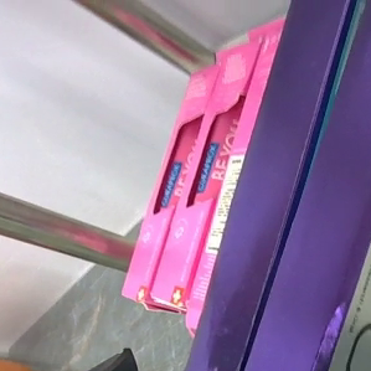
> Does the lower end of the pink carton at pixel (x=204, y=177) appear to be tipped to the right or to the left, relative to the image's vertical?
Left
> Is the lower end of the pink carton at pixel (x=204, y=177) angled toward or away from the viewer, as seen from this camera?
Toward
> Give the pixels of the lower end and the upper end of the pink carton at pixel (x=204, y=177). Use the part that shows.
(x=165, y=306) and (x=247, y=37)
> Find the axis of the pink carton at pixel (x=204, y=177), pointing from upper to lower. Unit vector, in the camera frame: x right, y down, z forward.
(-0.30, 0.93, -0.21)
